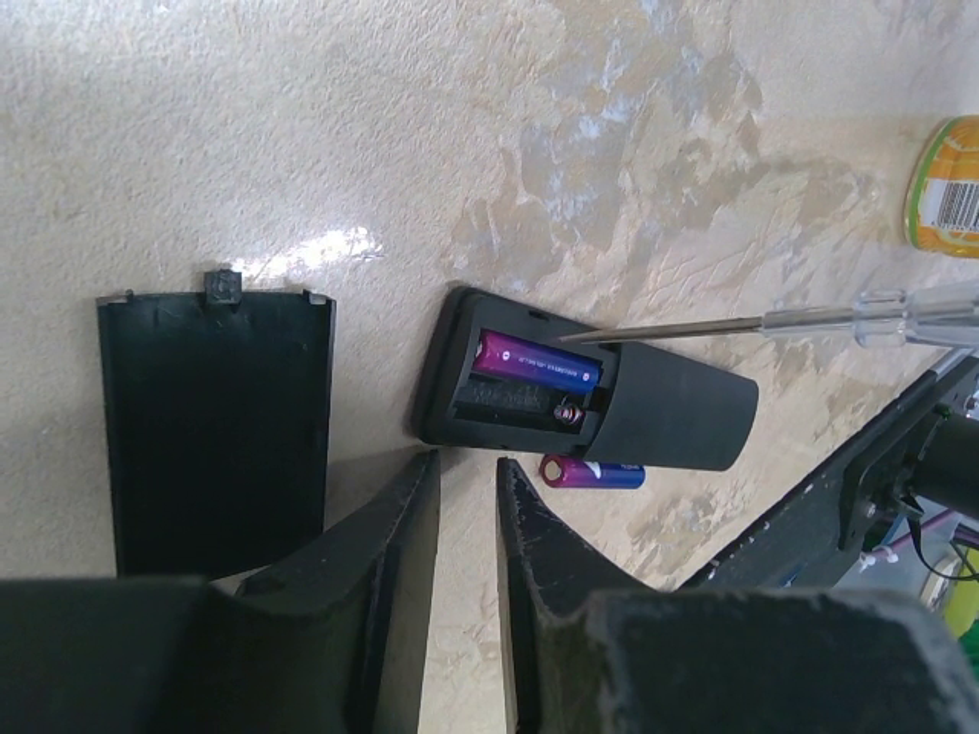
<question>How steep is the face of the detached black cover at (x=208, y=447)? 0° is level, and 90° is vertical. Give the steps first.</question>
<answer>Normal (right, down, forward): (0.63, 0.30, -0.72)
Up: (0.60, 0.33, -0.73)
Result: 2 degrees</answer>
